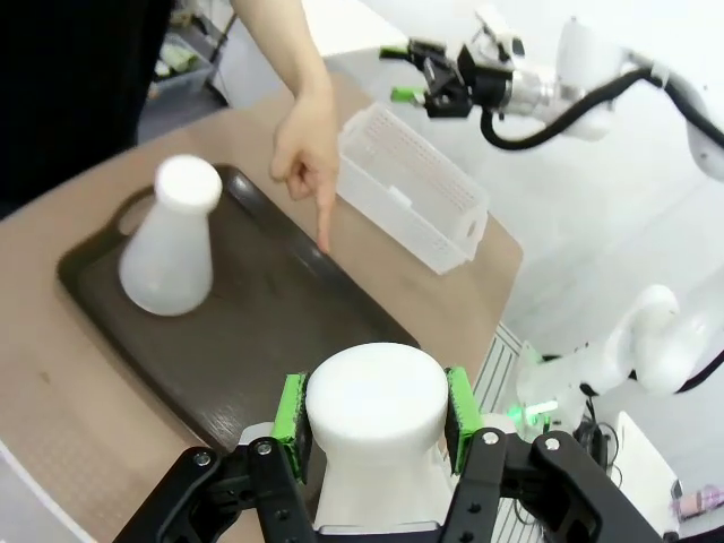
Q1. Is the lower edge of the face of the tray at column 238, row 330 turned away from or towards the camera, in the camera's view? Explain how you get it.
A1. Normal (right, down, forward): [0.52, -0.47, -0.71]
Result: towards

